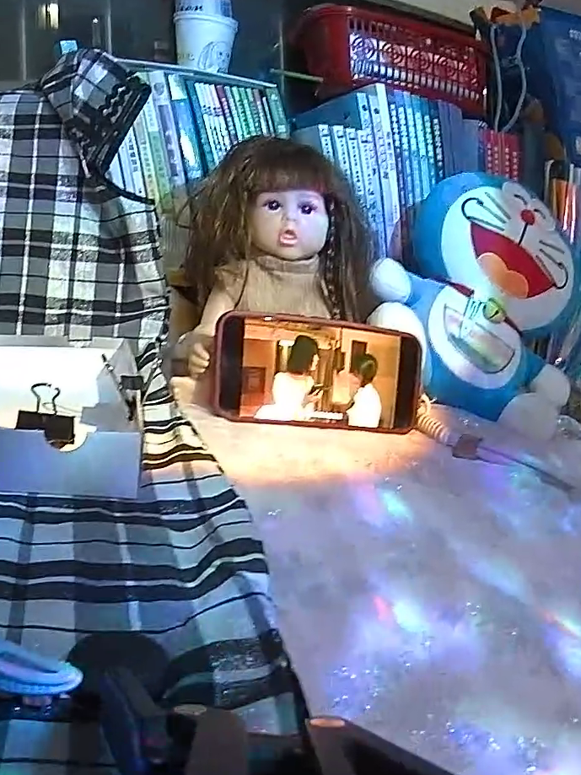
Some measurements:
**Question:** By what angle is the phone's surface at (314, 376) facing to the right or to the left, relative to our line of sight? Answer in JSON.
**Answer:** {"direction": "right", "degrees": 20}

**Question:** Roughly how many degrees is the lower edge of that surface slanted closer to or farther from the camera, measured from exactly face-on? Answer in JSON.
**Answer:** {"direction": "farther", "degrees": 5}

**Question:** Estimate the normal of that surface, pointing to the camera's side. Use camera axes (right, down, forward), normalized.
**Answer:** [0.30, 0.09, -0.95]

